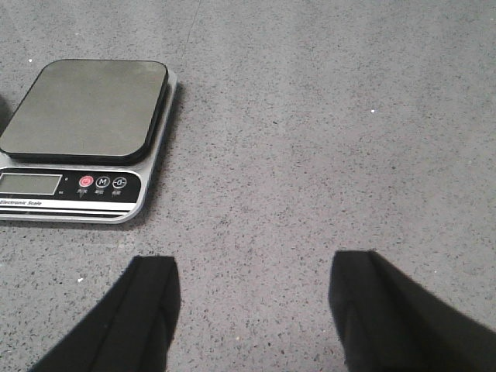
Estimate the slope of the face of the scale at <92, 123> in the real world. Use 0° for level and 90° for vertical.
1 deg
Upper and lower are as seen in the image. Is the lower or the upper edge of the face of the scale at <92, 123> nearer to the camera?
the lower edge
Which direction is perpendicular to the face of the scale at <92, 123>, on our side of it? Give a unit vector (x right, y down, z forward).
x=-0.01, y=-0.61, z=-0.80
